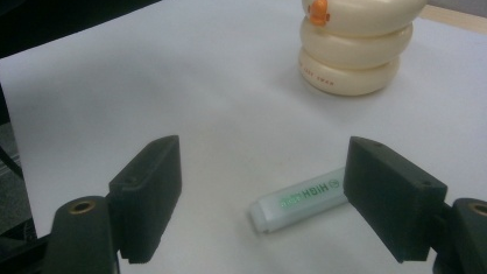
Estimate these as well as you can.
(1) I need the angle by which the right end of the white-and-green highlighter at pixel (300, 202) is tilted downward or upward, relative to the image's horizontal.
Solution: Up by 22°.
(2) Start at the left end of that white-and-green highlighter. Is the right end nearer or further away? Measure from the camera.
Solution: Further away.
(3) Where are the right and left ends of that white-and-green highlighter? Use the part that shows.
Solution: (351, 181) and (251, 221)
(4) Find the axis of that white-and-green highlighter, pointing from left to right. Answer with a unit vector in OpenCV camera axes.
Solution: (0.93, -0.32, 0.16)
